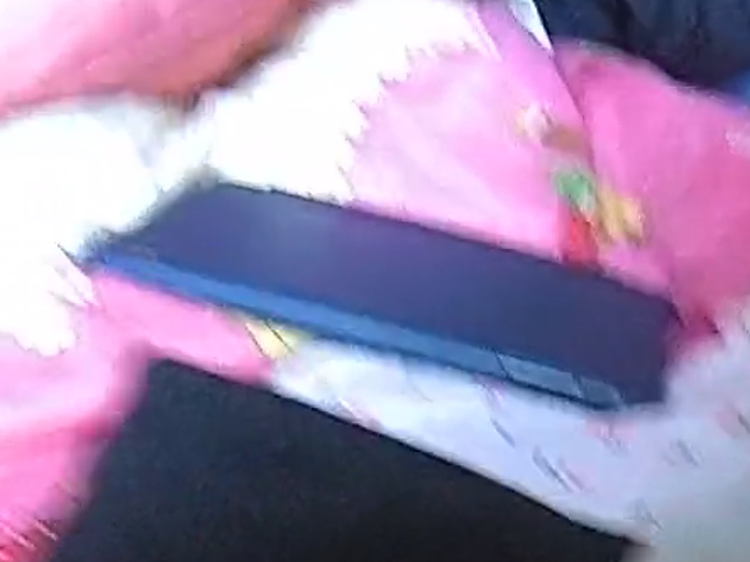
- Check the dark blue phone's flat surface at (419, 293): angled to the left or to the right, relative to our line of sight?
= To the right.
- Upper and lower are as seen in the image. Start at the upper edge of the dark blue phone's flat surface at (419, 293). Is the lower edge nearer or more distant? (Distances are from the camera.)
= Nearer.
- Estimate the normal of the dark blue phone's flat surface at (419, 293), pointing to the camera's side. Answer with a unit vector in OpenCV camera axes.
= x=0.16, y=-0.92, z=-0.35
